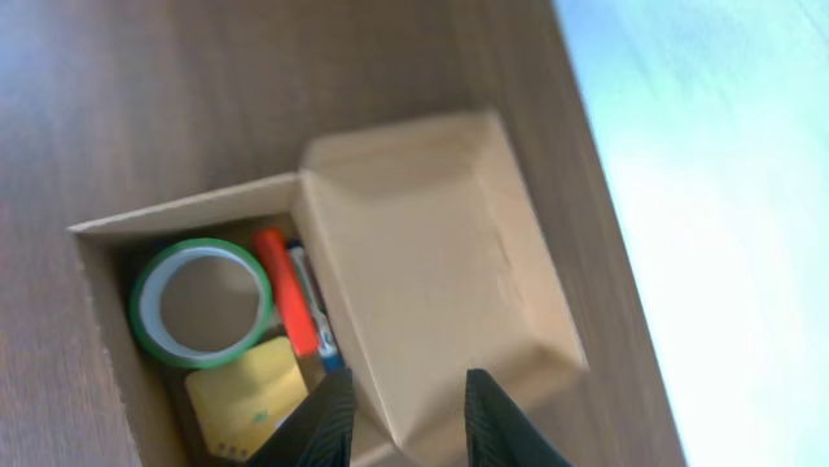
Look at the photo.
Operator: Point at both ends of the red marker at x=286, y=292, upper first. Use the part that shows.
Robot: x=263, y=230 and x=310, y=355
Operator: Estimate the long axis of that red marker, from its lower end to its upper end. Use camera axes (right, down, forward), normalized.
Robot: (-0.39, -0.91, 0.14)
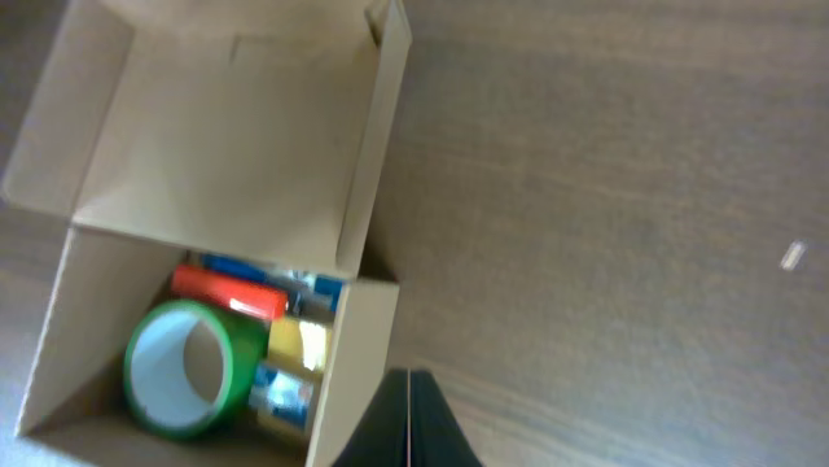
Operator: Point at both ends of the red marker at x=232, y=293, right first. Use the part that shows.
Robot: x=286, y=310 and x=173, y=276
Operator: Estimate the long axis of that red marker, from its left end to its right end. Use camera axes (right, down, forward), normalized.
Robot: (0.93, 0.19, -0.31)
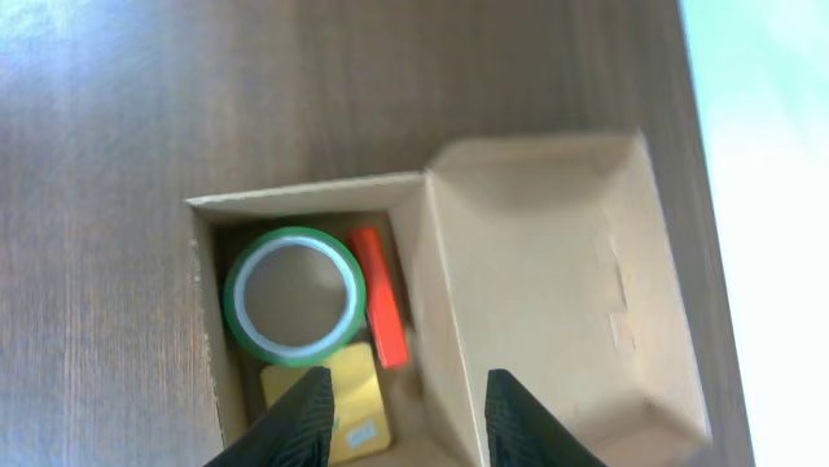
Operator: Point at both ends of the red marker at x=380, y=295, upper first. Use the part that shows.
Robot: x=365, y=226 and x=395, y=366
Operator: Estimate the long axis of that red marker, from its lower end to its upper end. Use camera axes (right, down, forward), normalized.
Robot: (-0.22, -0.96, 0.17)
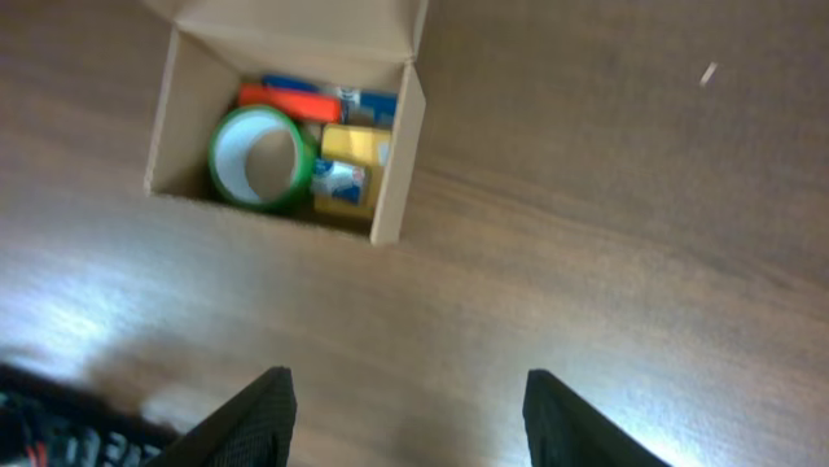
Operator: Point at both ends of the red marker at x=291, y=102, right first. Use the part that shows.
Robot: x=341, y=113 and x=238, y=90
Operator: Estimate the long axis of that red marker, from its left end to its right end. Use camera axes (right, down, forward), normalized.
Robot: (0.94, 0.27, -0.19)
